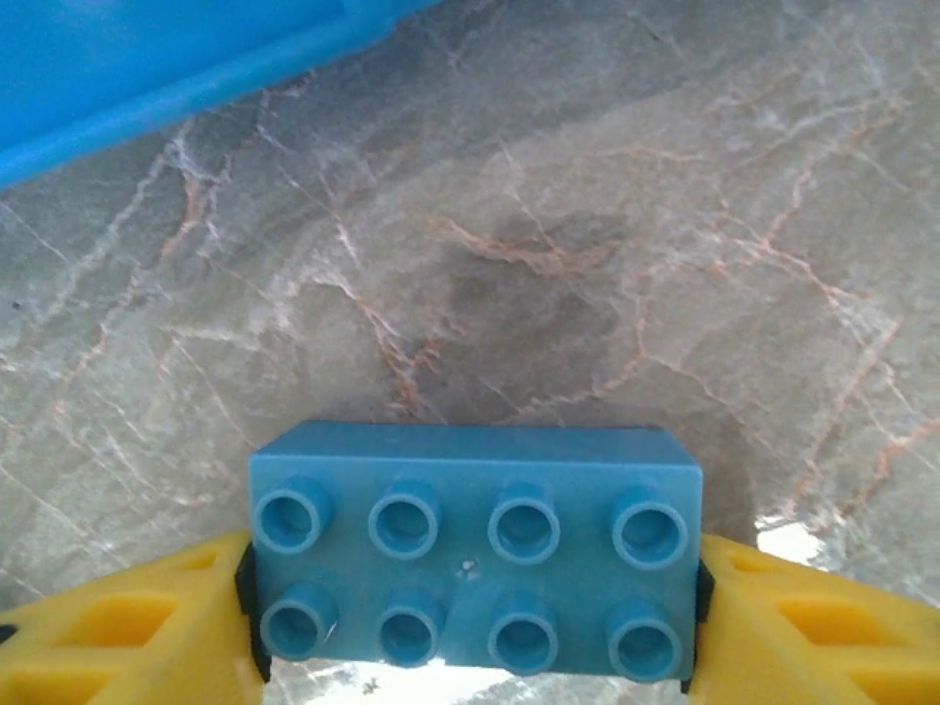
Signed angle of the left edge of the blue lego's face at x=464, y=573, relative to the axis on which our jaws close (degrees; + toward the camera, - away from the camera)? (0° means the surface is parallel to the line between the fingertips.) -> -5
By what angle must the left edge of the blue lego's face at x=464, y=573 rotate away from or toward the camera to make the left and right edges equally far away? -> turn it 7 degrees toward the camera
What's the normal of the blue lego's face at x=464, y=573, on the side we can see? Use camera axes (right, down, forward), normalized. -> x=-0.11, y=0.04, z=-0.99
